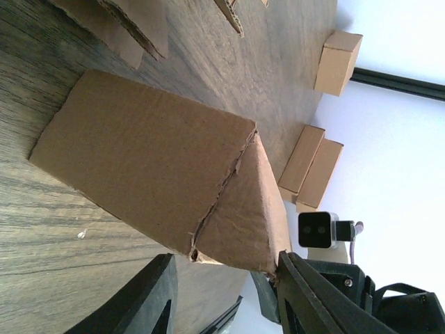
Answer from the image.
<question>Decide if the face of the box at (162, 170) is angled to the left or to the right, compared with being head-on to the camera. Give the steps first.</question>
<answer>Normal (right, down, forward): x=-0.19, y=-0.28, z=-0.94
Result: left</answer>
